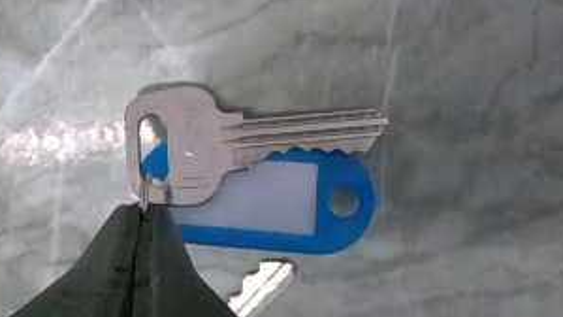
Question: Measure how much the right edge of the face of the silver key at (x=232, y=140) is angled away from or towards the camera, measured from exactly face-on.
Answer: towards by 7°

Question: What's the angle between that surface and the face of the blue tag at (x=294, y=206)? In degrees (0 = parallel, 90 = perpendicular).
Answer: 8°

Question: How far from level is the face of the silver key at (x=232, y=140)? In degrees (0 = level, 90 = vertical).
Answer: 11°

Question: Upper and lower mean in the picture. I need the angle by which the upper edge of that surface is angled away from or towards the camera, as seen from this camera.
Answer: towards by 13°

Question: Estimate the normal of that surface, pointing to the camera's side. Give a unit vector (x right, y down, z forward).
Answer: x=-0.06, y=0.24, z=-0.97

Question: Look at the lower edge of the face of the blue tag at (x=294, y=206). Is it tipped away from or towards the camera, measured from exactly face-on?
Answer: away

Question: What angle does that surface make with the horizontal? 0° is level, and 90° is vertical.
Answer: 6°

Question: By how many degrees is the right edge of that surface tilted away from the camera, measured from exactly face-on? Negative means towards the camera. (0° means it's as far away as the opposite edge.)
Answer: -2

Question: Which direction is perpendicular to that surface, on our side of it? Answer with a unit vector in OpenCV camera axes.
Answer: x=-0.04, y=0.37, z=-0.93

